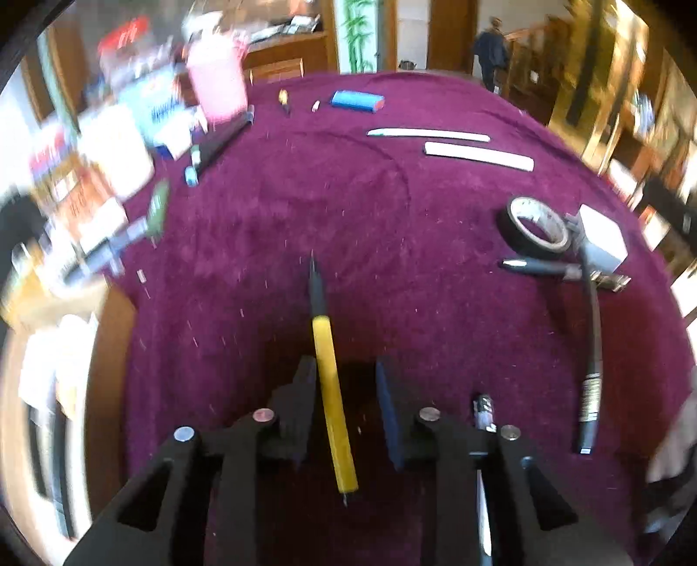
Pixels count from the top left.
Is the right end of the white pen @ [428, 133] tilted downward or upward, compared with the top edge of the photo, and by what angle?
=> 3° down
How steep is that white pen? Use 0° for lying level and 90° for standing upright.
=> 1°
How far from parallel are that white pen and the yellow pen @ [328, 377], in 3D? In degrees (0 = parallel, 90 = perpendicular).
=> 81°
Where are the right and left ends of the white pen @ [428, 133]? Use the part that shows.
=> [490, 139] and [366, 132]
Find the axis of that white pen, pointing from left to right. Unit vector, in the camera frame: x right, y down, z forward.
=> (1.00, -0.06, -0.04)
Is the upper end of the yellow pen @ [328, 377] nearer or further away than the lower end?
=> further away
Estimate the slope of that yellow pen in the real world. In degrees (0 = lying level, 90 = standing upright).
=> 2°
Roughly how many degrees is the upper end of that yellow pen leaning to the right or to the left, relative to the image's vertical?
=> 9° left
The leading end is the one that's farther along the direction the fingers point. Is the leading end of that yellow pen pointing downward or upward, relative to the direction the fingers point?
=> up
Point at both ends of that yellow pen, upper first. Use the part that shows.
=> [312, 257] and [349, 494]
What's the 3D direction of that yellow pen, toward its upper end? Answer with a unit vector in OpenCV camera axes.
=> (-0.17, -0.80, 0.57)
